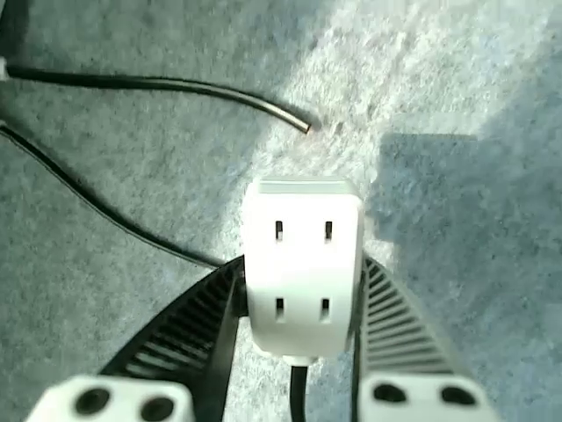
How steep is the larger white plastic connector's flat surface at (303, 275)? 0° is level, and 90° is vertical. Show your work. Normal (right, down, forward): [-0.07, 0.34, -0.94]
Up: [-0.14, 0.27, -0.95]
Result: 5 degrees.
